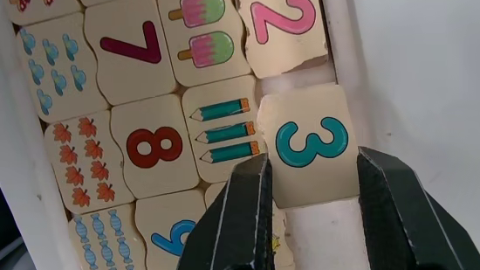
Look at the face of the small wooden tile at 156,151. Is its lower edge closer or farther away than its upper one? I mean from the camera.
Farther away.

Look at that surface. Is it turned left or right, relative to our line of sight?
Left.

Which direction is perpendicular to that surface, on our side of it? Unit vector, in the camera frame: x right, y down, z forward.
(-0.20, 0.14, -0.97)

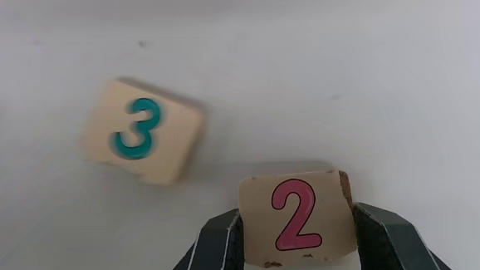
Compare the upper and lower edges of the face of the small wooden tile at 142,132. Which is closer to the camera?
The lower edge.

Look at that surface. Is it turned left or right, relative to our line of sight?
Left.

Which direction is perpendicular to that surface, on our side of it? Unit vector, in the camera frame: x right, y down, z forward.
(-0.11, -0.25, -0.96)

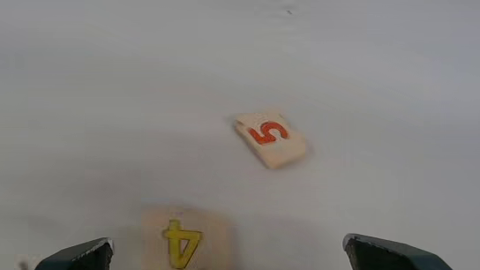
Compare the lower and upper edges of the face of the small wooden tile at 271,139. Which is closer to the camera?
The lower edge.

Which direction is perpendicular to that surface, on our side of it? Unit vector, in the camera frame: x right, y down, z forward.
(0.22, -0.72, -0.66)

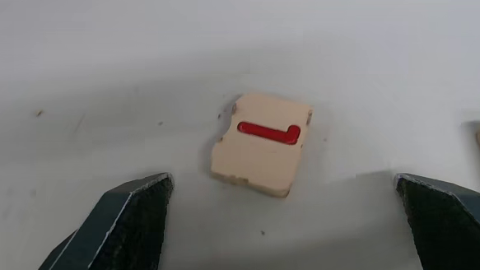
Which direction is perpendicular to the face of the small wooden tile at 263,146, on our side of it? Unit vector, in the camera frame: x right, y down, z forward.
(0.00, -0.52, -0.85)

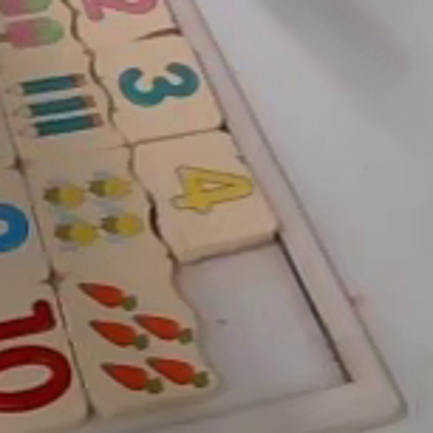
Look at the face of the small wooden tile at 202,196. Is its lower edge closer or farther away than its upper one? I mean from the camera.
Closer.

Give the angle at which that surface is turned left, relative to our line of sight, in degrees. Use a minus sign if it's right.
-9

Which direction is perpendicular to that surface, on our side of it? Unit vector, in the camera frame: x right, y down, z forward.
(0.13, -0.64, -0.76)

